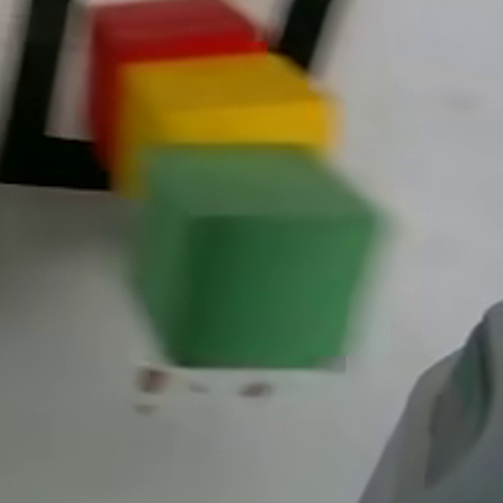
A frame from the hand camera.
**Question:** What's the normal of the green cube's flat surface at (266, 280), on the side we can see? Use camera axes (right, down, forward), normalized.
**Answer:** x=0.35, y=0.43, z=-0.83

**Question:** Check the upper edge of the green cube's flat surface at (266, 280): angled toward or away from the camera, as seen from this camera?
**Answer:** toward the camera

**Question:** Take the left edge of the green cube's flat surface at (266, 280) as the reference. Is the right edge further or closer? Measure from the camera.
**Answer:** further

